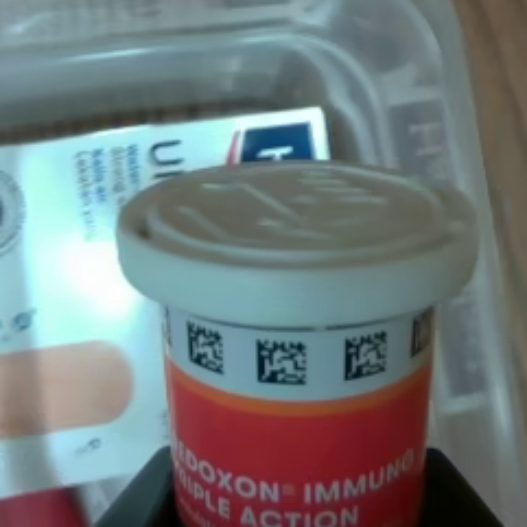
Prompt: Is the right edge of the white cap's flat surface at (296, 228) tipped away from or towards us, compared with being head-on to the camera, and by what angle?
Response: away from us by 2 degrees

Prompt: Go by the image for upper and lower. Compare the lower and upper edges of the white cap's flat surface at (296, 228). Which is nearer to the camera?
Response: the lower edge

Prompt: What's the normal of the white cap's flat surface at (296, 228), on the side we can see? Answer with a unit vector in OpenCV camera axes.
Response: (0.00, -0.89, -0.46)

